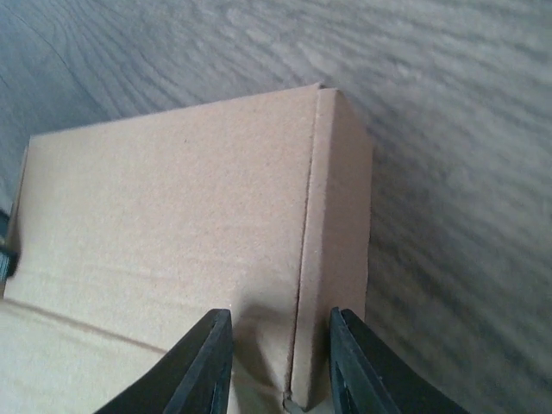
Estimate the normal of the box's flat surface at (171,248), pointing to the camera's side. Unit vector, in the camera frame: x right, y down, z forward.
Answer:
(-0.50, -0.20, -0.84)
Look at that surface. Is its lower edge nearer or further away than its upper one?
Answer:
Nearer.
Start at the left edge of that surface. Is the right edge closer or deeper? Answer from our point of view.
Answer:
Closer.
